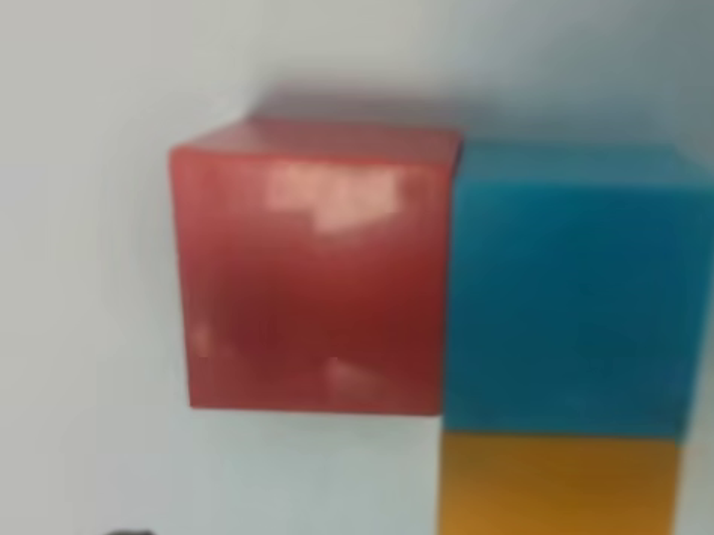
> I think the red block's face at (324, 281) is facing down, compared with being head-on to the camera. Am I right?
Yep.
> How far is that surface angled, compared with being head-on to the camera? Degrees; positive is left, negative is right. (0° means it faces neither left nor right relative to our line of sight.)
9
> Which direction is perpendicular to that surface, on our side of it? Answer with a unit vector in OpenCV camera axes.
[-0.11, 0.28, -0.95]
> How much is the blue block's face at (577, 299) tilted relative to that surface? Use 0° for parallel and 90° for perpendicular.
2 degrees.
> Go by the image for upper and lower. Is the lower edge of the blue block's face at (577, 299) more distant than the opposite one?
Yep.
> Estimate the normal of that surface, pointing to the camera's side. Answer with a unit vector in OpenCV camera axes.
[-0.14, 0.27, -0.95]
